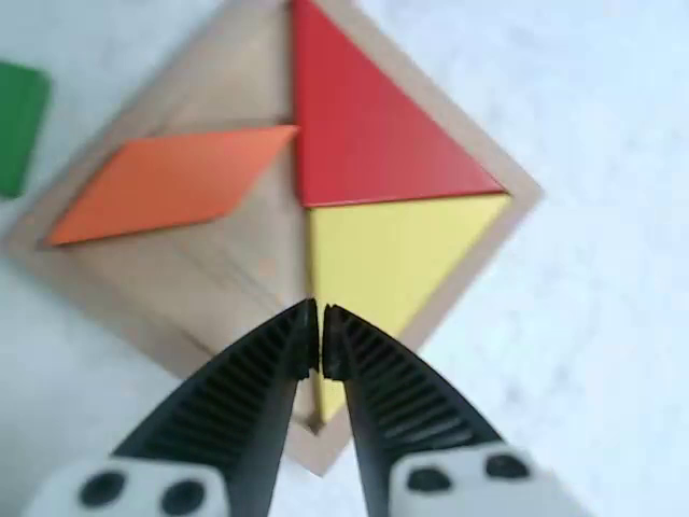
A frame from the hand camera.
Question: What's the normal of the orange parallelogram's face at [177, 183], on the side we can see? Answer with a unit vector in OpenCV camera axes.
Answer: [0.16, -0.02, -0.99]

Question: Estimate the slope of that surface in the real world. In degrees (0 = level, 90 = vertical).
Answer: 1°.

